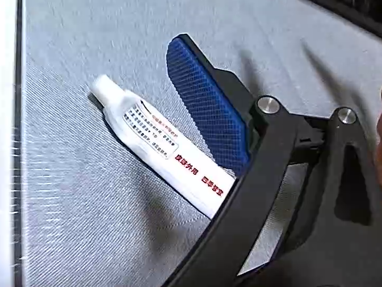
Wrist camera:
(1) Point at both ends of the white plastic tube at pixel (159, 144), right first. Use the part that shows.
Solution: (226, 203) and (94, 80)
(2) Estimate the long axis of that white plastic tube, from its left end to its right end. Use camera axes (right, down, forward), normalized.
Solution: [0.72, 0.68, 0.15]
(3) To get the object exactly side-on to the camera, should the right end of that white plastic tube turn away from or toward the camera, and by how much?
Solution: turn it 5 degrees toward the camera
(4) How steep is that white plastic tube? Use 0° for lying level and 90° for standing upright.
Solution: 5 degrees
